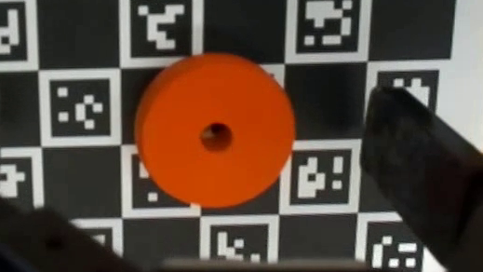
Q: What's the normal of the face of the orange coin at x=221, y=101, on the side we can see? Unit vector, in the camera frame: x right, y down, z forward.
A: x=0.24, y=0.37, z=-0.90
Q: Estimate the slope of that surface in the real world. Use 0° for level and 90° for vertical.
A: 0°
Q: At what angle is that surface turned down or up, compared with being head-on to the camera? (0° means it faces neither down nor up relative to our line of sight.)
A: down by 20°
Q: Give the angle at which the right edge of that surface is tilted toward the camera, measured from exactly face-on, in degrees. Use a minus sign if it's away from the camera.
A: -13
